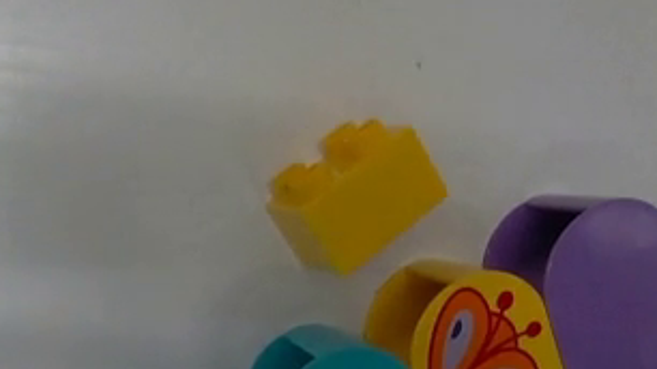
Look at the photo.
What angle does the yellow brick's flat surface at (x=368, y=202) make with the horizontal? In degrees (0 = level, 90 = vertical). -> 2°
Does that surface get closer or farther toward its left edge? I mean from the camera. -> closer
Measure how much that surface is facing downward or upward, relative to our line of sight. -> 3° downward
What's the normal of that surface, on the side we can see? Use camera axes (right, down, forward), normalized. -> [0.31, 0.02, -0.95]
